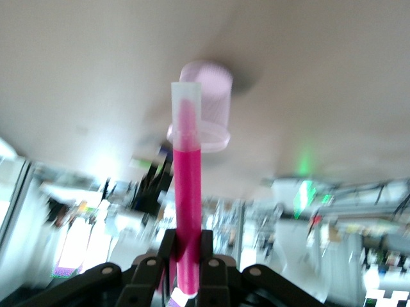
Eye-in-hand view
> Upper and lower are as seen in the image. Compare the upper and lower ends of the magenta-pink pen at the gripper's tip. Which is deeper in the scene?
Lower.
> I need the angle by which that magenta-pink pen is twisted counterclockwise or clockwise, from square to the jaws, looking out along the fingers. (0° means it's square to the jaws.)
0°.
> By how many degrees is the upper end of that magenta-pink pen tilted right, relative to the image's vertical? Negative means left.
-1
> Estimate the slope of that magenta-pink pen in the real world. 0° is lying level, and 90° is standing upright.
60°.
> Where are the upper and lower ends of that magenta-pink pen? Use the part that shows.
[185, 82] and [190, 296]
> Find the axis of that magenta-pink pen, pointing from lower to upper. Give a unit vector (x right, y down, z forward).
[-0.01, -0.98, -0.18]
